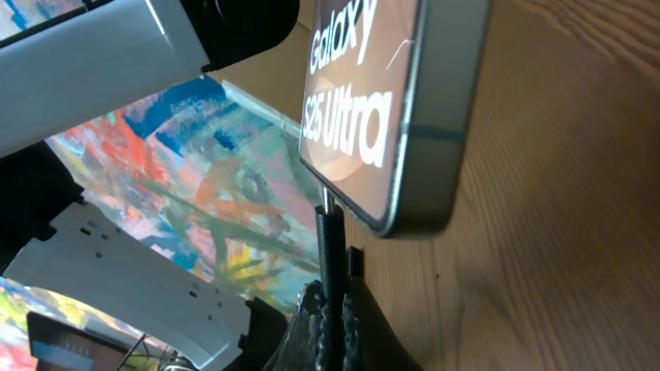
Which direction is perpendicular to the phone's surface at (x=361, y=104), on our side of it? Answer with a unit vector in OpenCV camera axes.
[-0.97, -0.08, -0.25]
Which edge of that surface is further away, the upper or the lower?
upper
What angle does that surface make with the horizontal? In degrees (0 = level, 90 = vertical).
24°
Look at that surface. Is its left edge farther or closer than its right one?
farther
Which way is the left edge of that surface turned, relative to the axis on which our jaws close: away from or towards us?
away
